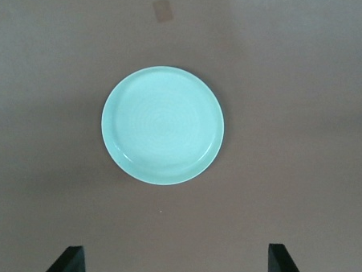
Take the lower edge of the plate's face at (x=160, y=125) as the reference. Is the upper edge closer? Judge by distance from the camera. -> Yes
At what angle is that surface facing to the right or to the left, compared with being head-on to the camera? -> Left by 6°
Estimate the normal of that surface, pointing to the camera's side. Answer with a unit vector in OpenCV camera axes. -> x=-0.05, y=0.28, z=-0.96
